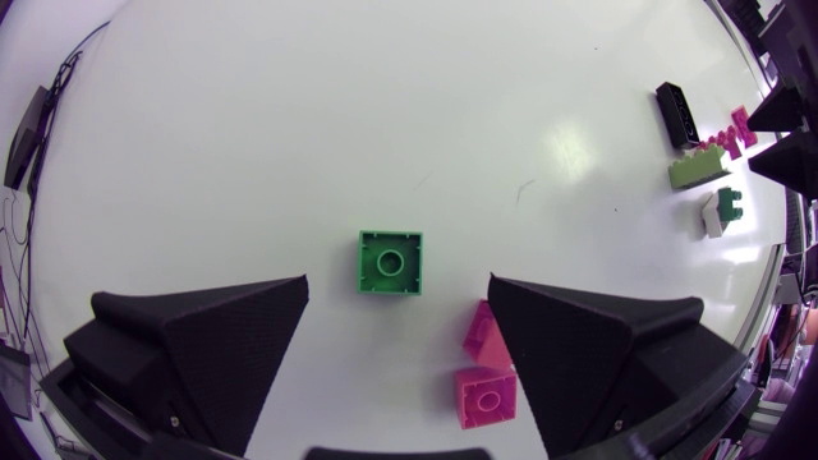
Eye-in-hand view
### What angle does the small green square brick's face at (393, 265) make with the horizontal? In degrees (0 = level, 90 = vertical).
4°

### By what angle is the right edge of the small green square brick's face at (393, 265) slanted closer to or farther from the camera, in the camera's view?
5° closer

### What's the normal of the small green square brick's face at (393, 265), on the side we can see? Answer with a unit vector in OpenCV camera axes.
x=-0.03, y=-0.13, z=-0.99

